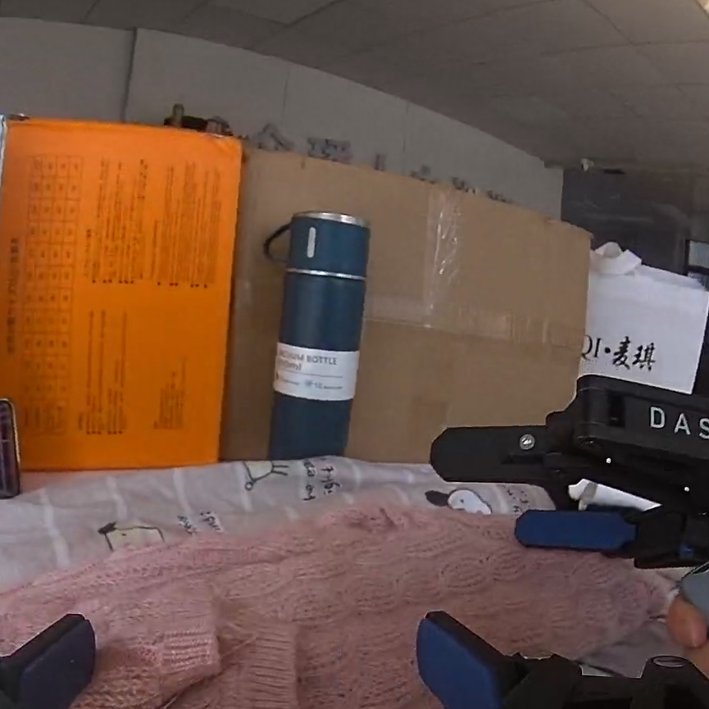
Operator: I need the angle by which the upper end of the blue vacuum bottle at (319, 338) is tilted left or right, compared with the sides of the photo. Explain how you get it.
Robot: Ends: upper (333, 212); lower (304, 464)
Result: right by 6°
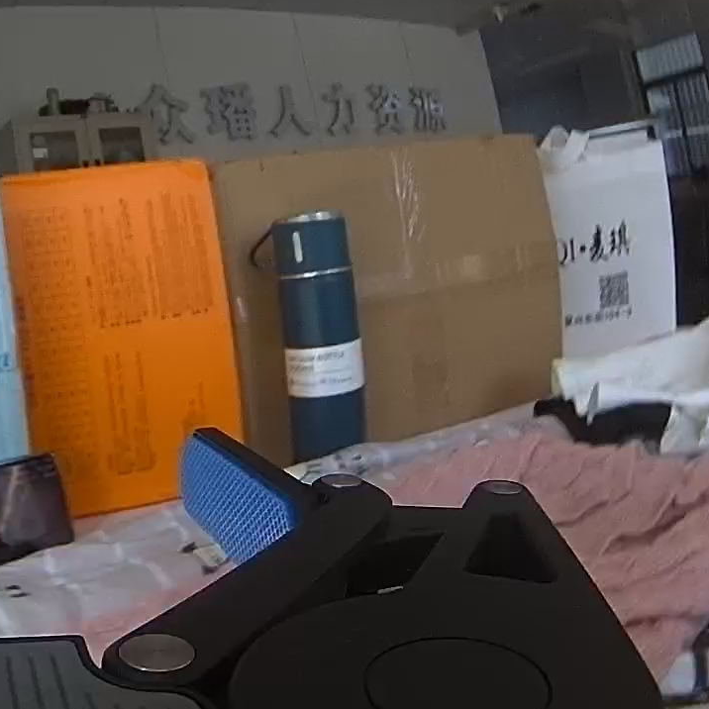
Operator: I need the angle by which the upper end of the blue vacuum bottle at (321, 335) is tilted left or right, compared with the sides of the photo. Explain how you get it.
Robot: Ends: upper (306, 213); lower (329, 457)
Result: left by 5°
